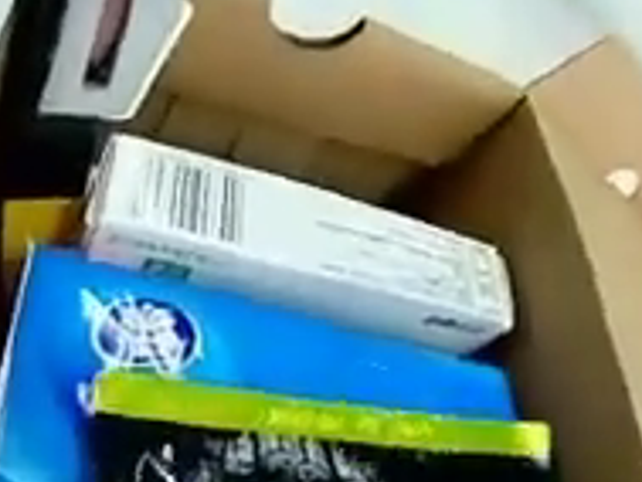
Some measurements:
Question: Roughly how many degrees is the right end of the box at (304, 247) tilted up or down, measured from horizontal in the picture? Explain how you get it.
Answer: Ends: right (514, 316); left (92, 188)
Result: 17 deg down

